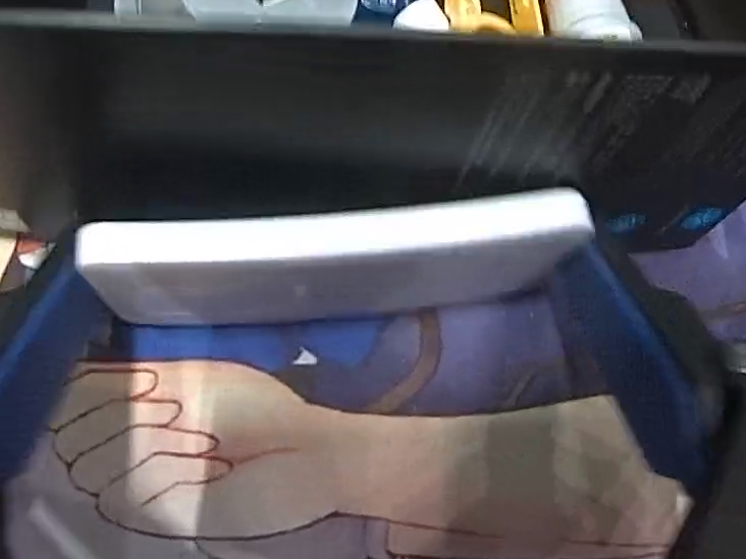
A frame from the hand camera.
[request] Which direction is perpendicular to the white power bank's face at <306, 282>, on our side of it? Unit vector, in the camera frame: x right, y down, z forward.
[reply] x=0.14, y=0.93, z=-0.35
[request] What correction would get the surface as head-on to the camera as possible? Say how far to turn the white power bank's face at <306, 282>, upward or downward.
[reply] Turn it upward by 69°
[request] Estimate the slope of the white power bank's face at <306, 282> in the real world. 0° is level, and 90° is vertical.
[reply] 88°
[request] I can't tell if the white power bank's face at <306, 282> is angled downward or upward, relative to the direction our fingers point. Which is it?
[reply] Downward
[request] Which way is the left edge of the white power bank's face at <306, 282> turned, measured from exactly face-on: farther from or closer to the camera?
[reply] Closer to the camera
